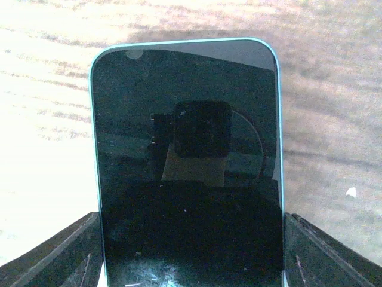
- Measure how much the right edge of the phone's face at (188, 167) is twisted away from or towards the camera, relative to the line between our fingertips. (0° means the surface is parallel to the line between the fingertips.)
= 0 deg
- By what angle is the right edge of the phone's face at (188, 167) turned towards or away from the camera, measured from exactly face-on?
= towards by 2 deg
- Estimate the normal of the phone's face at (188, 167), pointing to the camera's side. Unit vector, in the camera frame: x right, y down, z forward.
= x=-0.02, y=0.03, z=-1.00
